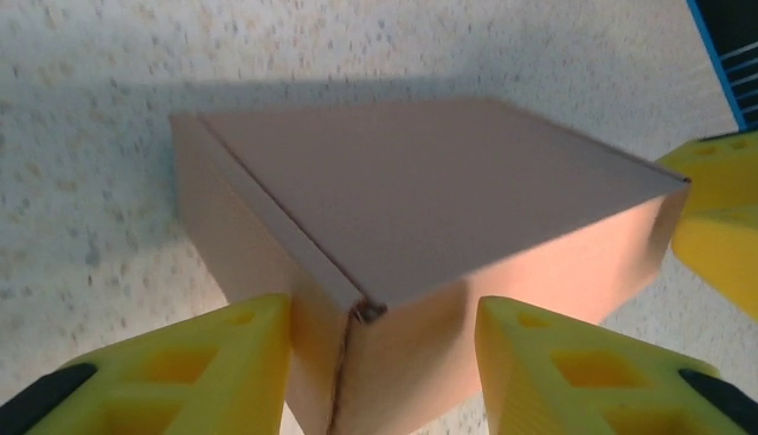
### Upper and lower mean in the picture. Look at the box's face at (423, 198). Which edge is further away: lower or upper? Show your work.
Normal (right, down, forward): (0.16, -0.84, -0.51)
Result: the upper edge

